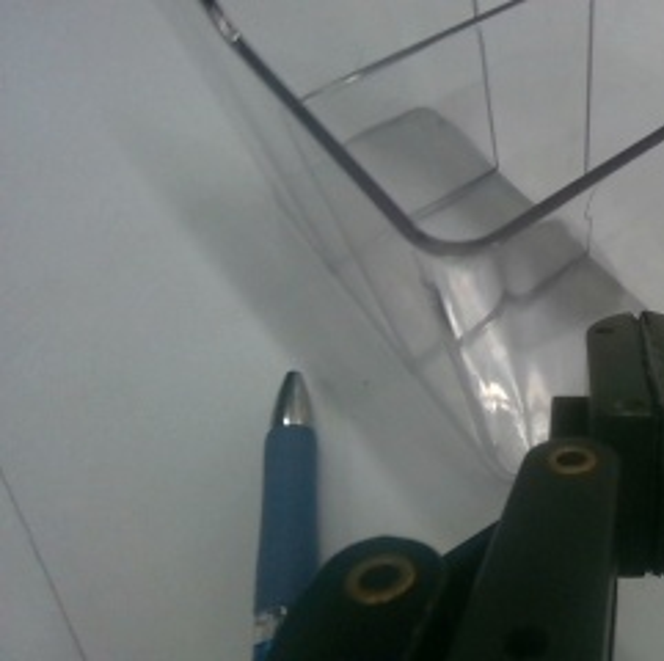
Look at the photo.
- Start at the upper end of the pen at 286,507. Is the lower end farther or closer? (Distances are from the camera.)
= closer
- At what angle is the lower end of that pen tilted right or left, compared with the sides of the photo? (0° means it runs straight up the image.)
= 4° left
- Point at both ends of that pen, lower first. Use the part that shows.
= 277,657 and 295,373
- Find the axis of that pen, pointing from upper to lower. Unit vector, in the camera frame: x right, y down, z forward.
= x=-0.03, y=0.83, z=-0.55
